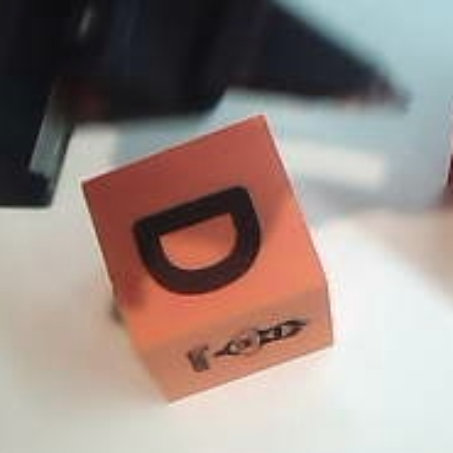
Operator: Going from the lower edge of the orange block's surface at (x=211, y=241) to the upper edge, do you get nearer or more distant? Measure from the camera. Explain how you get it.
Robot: Normal (right, down, forward): x=-0.12, y=-0.39, z=-0.91
Result: More distant
